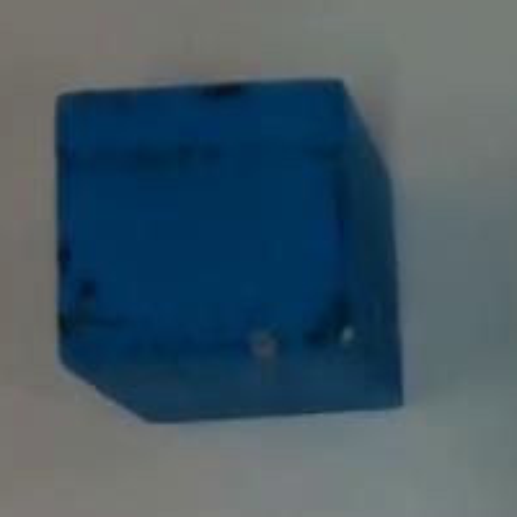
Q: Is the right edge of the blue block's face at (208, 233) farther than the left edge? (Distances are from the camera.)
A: no
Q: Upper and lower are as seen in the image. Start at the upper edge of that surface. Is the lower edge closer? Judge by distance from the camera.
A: yes
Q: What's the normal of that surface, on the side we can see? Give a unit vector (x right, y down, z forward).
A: (-0.25, -0.31, -0.92)
